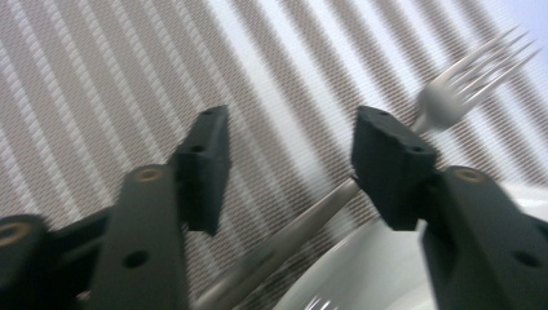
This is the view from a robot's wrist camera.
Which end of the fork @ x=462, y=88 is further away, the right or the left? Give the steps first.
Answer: Ends: right x=523, y=32; left x=415, y=132
Axis, left to right (right, down, forward): x=0.76, y=-0.61, z=0.21
Result: Right.
